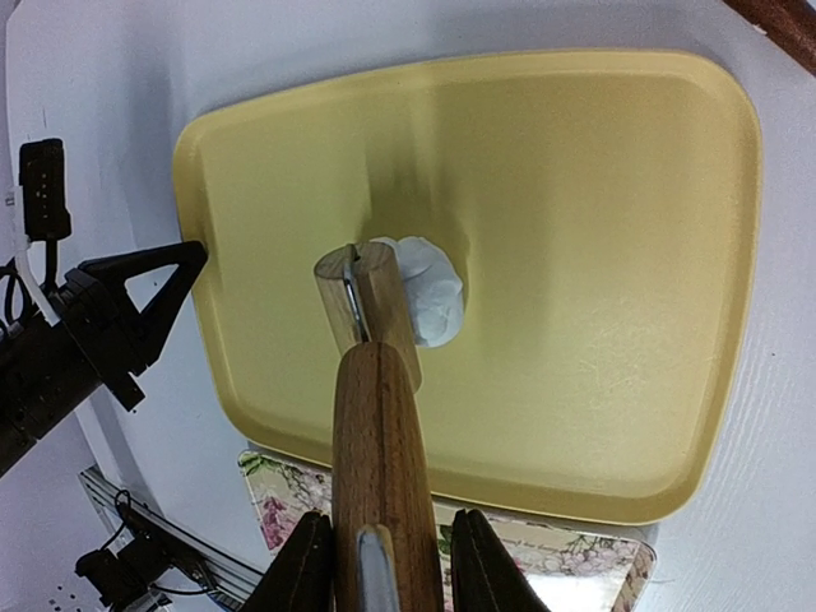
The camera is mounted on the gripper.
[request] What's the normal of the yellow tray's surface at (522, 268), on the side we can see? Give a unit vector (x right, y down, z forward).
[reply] (-0.40, 0.32, -0.86)
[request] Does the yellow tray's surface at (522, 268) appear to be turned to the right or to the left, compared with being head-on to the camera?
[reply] to the left
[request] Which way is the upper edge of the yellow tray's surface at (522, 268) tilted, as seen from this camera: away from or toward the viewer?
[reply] toward the viewer
